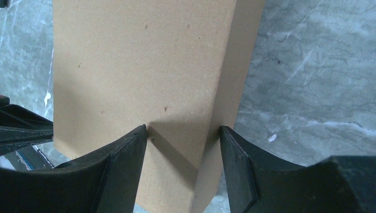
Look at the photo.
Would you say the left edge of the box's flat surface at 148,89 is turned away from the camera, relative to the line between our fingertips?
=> yes
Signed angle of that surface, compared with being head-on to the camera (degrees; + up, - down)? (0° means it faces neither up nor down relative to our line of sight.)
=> -7
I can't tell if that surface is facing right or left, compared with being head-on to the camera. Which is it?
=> left
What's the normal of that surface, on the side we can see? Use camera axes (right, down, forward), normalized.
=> (-0.50, 0.15, -0.85)
